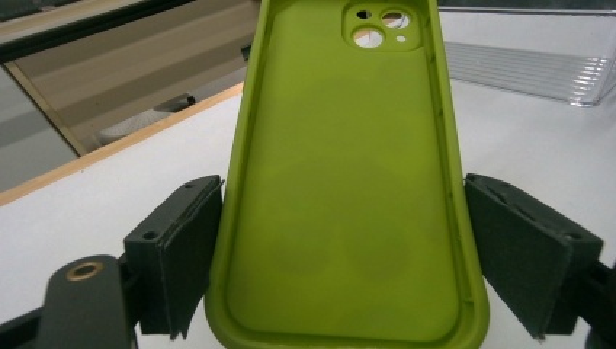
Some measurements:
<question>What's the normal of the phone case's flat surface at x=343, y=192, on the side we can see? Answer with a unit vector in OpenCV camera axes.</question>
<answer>x=-0.04, y=-0.44, z=-0.90</answer>
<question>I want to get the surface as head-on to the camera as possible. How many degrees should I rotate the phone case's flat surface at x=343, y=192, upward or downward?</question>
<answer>Turn it down by 23 degrees</answer>
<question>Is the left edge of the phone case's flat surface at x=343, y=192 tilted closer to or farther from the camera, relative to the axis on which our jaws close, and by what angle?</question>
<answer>Farther by 2 degrees</answer>
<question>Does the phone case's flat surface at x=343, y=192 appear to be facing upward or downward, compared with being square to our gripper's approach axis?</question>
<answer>Up</answer>
